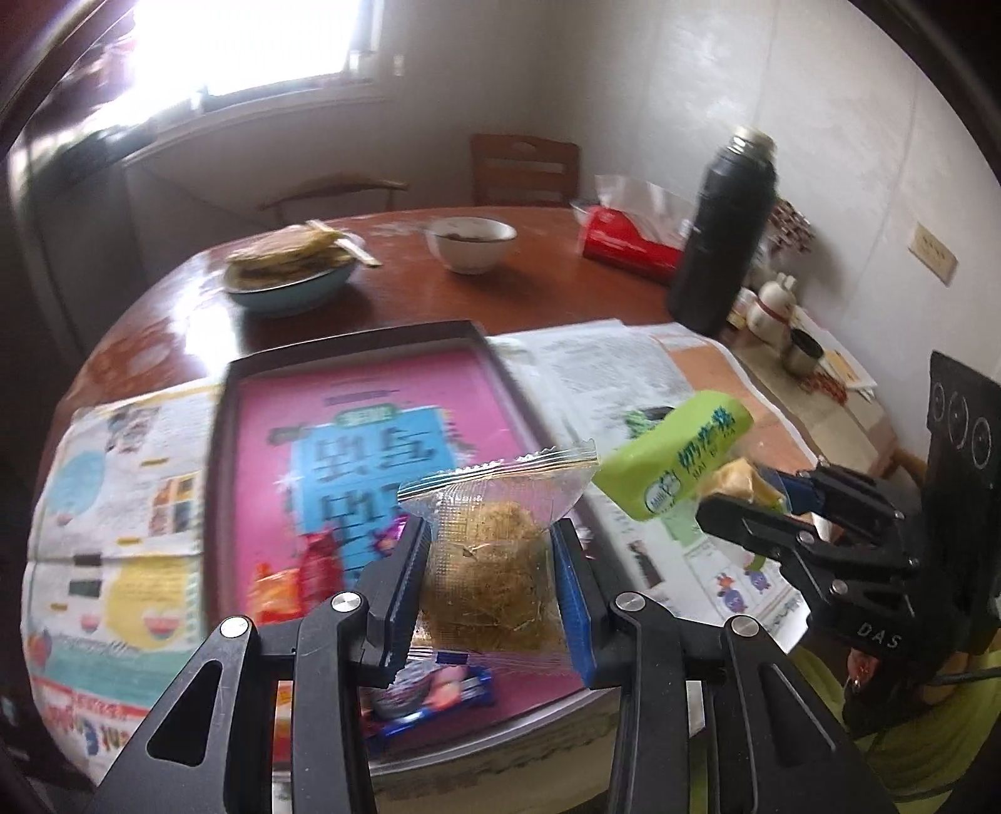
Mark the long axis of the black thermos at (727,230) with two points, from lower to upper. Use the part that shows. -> (691,330) and (754,129)
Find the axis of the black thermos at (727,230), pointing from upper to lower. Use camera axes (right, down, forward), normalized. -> [-0.09, 0.73, 0.68]
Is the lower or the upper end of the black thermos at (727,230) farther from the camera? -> lower
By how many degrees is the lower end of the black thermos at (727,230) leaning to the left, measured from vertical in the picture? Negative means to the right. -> 17
